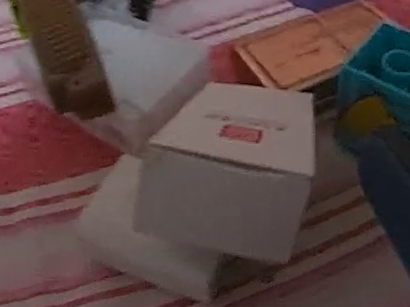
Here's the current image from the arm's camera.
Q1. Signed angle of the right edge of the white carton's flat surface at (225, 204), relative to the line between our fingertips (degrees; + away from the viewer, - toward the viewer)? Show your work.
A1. Normal (right, down, forward): [-0.17, 0.38, -0.91]
Line between the fingertips: [0.99, -0.01, 0.11]
Result: -16

